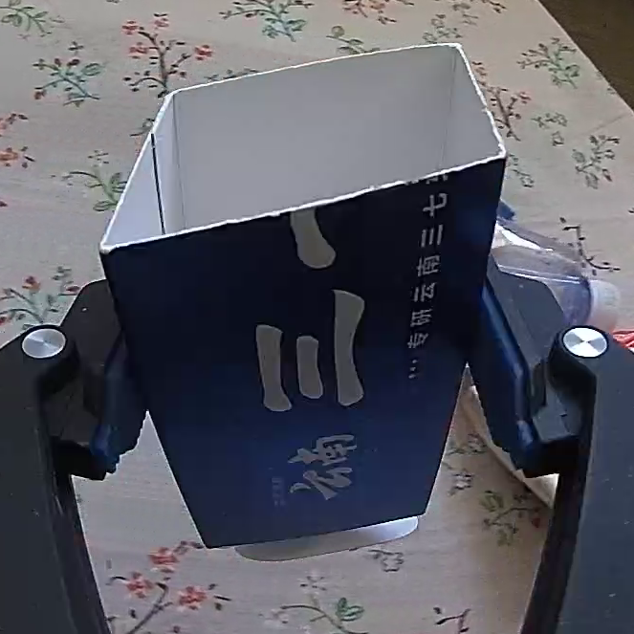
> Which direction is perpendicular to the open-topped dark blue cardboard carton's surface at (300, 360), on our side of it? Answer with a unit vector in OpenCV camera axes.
(0.16, 0.68, -0.72)
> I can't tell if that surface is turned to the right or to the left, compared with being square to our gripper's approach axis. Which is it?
Right.
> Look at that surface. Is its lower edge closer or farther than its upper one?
Farther.
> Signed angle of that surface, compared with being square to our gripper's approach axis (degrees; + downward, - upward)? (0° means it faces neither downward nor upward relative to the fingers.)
5
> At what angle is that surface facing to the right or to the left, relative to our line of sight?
Right by 12 deg.
